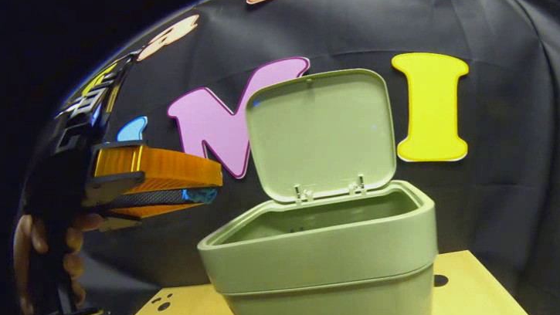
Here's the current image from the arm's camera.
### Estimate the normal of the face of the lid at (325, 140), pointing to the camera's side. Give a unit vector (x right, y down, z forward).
(-0.28, 0.08, -0.96)

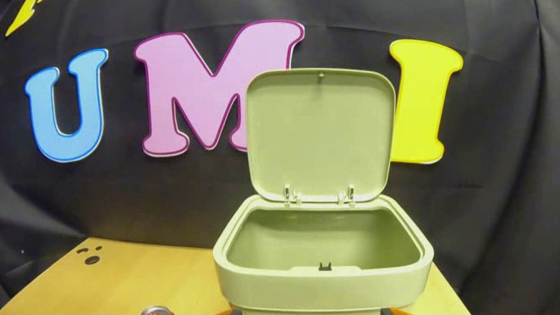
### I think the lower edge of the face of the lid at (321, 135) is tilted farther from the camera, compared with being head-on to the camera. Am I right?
Yes

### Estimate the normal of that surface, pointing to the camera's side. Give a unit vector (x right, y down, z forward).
(-0.09, 0.26, -0.96)

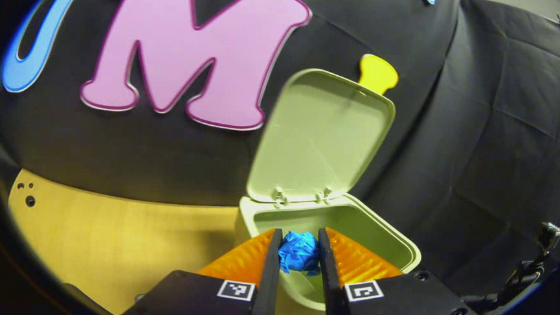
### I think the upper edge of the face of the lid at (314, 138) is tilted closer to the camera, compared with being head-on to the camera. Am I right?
Yes

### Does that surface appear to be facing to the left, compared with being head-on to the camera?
No

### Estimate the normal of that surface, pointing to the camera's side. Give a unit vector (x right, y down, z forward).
(0.36, 0.51, -0.78)

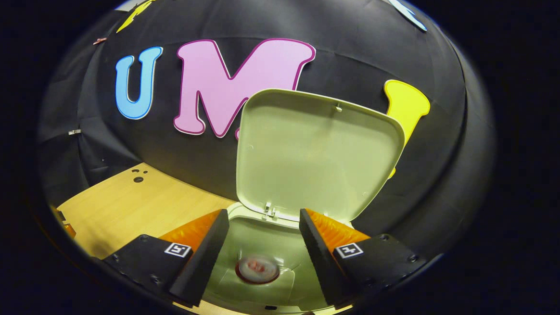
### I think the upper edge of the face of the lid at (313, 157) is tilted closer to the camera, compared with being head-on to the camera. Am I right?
Yes

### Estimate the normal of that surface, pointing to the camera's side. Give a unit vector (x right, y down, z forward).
(-0.15, 0.44, -0.89)

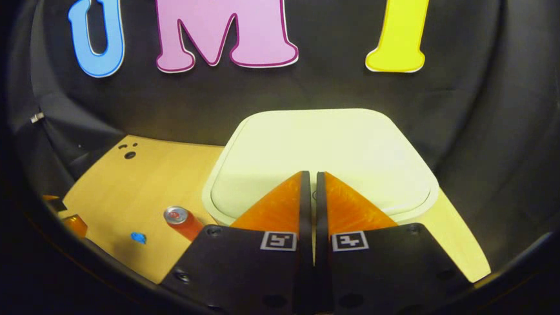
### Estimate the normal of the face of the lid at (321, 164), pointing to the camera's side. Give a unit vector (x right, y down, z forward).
(-0.09, -0.76, -0.64)

